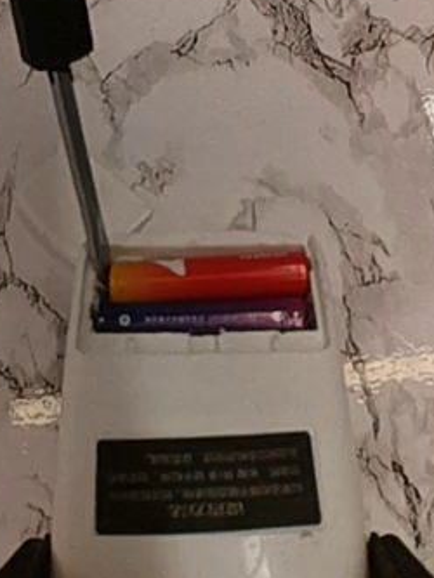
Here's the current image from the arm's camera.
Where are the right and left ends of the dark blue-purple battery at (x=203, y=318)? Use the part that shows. (x=313, y=313) and (x=94, y=321)
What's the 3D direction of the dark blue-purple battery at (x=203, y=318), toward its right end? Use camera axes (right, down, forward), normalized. x=1.00, y=-0.03, z=0.09
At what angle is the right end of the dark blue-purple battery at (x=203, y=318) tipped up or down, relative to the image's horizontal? Up by 2°.
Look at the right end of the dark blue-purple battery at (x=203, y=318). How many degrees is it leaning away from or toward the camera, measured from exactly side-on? Away from the camera by 4°.
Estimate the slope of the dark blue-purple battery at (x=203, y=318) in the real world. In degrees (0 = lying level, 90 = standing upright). 15°.
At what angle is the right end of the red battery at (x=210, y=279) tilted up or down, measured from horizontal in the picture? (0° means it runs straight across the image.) Up by 3°.
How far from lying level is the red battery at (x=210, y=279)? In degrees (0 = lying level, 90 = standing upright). 13°.
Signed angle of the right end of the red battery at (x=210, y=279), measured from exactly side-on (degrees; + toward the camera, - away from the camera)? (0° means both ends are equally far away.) -2
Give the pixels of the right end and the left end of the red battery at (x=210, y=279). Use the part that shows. (x=310, y=274) and (x=109, y=283)
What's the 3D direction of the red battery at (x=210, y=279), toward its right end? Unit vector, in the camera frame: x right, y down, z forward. x=1.00, y=-0.04, z=0.05
